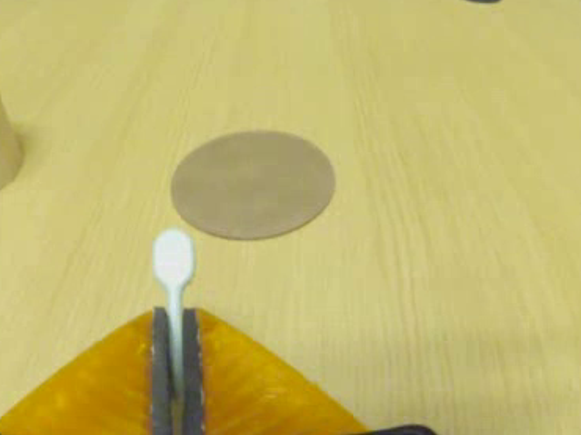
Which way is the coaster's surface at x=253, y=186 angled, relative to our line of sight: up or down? Up.
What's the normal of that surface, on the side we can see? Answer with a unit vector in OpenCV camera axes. (-0.02, -0.64, -0.77)
